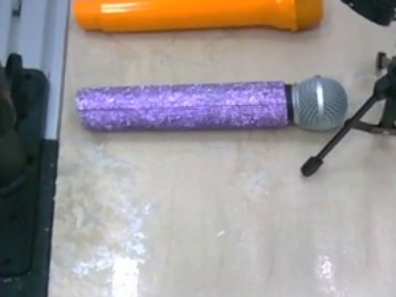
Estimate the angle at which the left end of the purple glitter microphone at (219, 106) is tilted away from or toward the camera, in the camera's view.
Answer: 7° away
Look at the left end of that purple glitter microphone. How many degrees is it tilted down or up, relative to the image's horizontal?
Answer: 1° down
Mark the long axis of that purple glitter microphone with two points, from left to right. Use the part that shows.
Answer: (77, 109) and (346, 105)
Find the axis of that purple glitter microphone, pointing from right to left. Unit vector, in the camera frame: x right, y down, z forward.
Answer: x=-0.98, y=0.07, z=0.16
